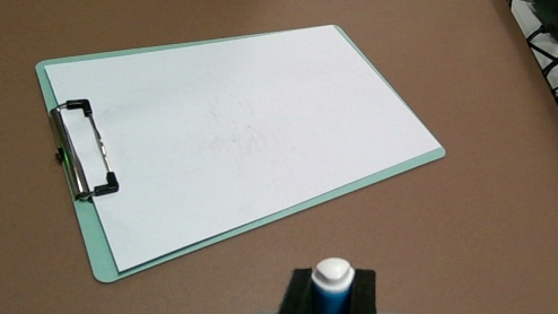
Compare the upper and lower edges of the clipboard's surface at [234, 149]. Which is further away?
Upper.
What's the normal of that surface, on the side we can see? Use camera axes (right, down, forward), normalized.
(0.13, -0.64, -0.76)
